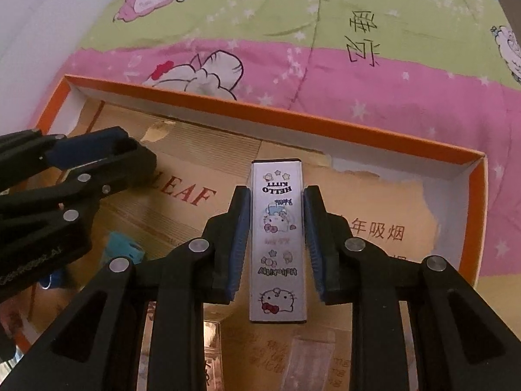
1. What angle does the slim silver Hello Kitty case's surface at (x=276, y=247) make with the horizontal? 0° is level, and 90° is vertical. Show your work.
Normal (right, down, forward): (-0.18, -0.28, -0.94)
Up: (-0.23, -0.25, -0.94)
Result: 3 degrees
